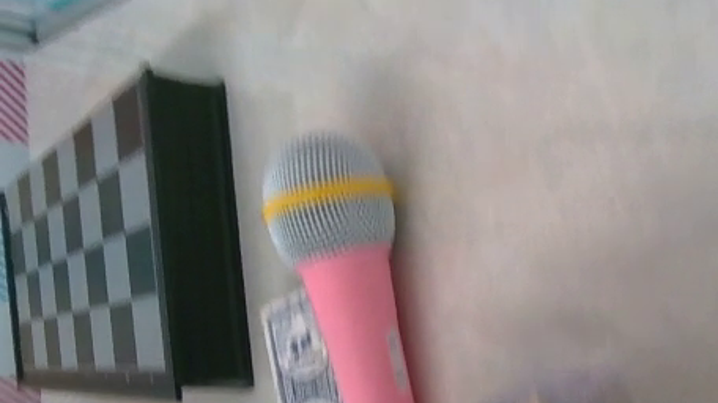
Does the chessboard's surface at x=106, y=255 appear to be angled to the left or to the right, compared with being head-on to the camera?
To the left.
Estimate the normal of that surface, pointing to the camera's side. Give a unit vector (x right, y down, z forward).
(-0.80, -0.04, -0.60)
